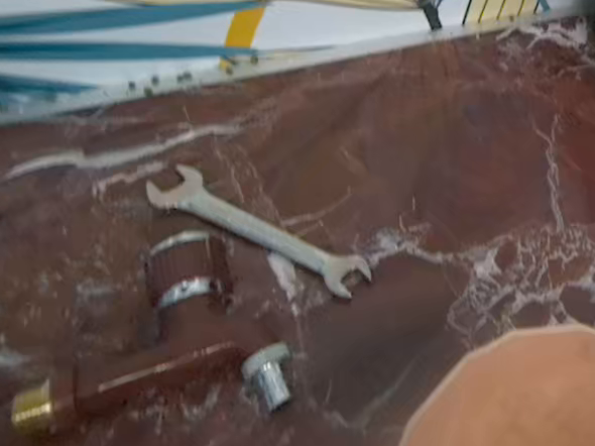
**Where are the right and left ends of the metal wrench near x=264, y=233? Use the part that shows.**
x=367, y=285 and x=151, y=177

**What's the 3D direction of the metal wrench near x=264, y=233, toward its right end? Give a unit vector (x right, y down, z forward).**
(0.81, 0.46, -0.37)

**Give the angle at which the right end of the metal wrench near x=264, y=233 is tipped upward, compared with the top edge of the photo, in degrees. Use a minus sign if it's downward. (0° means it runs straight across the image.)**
-27

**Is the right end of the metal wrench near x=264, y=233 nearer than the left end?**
Yes.

